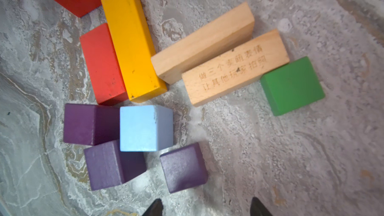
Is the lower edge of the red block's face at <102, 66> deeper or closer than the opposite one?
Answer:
Closer.
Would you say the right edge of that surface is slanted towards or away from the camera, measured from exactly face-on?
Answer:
Towards.
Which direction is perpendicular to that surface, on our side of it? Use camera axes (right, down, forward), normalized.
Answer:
[-0.26, -0.11, -0.96]
